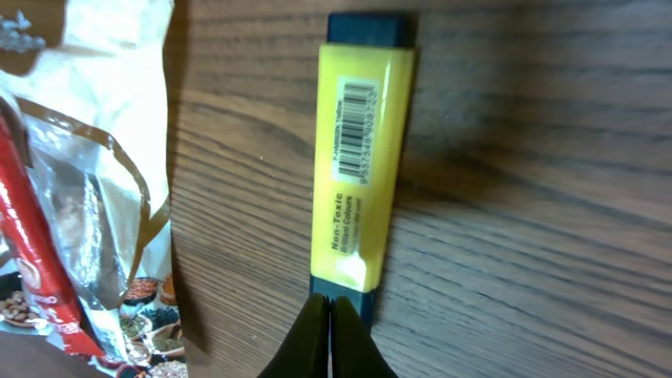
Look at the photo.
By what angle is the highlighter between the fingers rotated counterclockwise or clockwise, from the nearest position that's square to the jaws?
4° clockwise
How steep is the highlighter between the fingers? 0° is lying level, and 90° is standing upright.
2°
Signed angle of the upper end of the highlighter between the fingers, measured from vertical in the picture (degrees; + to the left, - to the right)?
-6
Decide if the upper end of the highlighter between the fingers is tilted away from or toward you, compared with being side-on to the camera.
Toward me
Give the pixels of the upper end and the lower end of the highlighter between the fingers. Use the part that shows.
(374, 12) and (338, 324)
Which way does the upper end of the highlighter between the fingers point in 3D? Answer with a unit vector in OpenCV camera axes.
[0.08, -0.92, -0.39]
